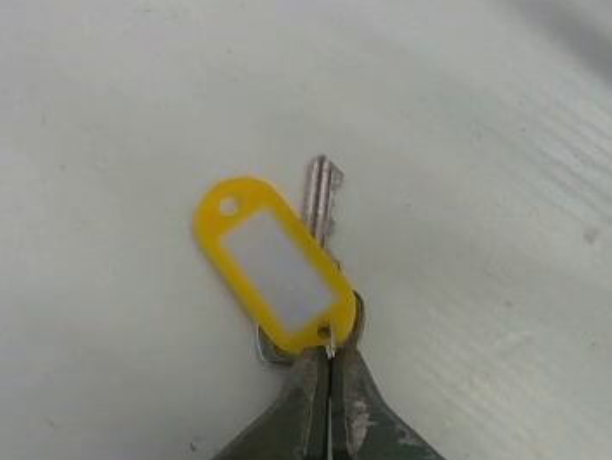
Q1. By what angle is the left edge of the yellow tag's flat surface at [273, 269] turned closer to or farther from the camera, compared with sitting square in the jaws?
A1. closer to the camera by 1°

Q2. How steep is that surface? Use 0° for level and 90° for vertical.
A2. 2°

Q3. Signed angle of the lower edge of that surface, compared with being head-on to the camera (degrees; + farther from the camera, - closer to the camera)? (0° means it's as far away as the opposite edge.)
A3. -18

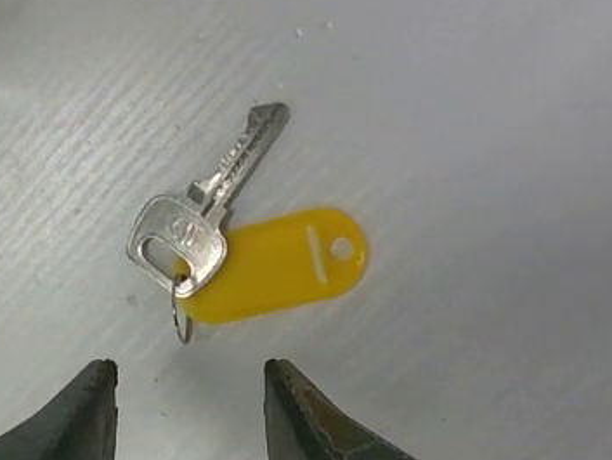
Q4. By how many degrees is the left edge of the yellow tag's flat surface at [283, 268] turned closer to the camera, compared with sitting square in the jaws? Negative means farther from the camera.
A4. -10

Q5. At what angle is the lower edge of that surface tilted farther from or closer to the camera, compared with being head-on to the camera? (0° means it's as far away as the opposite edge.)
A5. farther from the camera by 6°

